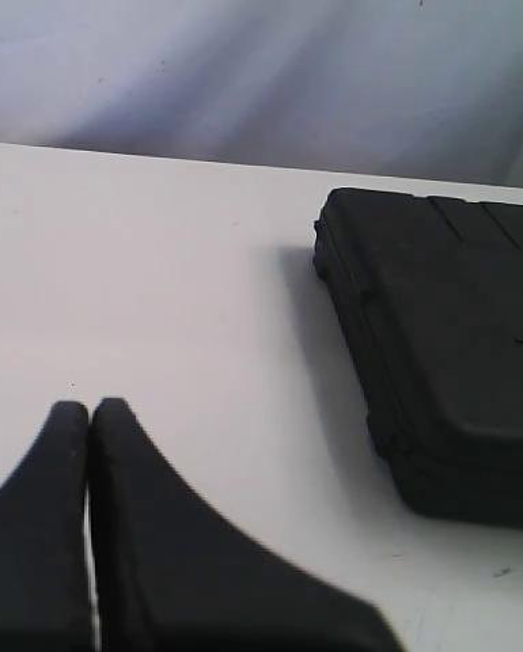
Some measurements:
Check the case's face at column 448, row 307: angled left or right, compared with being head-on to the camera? right
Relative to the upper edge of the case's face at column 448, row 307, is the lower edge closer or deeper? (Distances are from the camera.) closer
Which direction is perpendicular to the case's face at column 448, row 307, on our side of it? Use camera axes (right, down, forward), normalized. (0.20, -0.80, -0.57)
